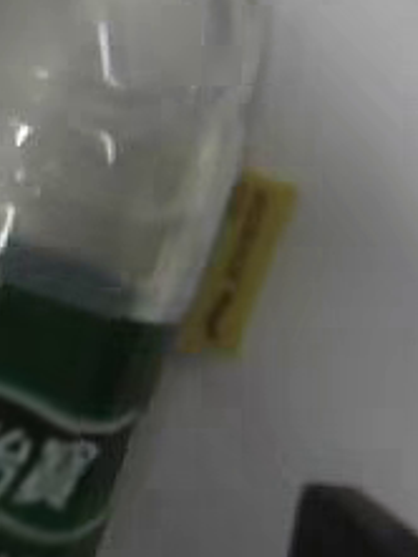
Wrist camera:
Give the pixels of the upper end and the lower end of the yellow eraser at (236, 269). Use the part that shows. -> (271, 177) and (202, 359)
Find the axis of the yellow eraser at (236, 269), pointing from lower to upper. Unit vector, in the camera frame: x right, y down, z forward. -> [0.35, -0.93, -0.09]
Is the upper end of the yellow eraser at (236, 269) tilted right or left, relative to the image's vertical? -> Right.
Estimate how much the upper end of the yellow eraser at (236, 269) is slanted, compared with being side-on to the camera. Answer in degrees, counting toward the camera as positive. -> 4
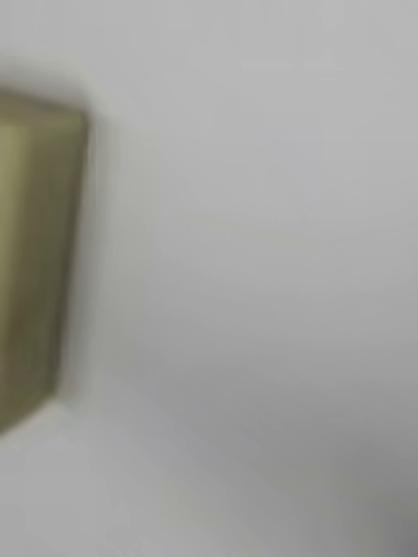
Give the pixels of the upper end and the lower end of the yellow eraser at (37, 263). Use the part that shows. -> (48, 95) and (25, 432)
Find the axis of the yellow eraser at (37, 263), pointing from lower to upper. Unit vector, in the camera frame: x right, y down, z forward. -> [0.09, -0.94, -0.33]
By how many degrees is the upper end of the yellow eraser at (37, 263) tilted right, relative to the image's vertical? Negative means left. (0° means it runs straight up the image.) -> 4
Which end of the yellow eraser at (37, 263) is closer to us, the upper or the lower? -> Upper.
